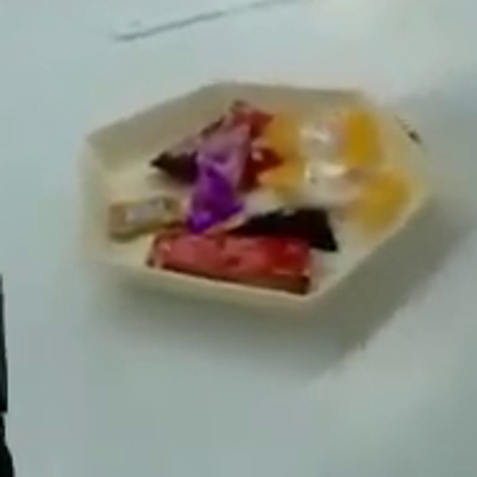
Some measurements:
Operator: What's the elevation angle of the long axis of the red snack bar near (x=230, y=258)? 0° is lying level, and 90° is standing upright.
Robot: 1°
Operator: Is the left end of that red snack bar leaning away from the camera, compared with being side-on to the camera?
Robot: Yep
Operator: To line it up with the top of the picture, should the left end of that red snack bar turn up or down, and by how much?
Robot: Turn it down by 7°
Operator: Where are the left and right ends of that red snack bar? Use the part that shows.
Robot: (x=149, y=246) and (x=312, y=267)
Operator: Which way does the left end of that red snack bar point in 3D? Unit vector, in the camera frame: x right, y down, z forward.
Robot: x=-0.96, y=-0.10, z=0.27
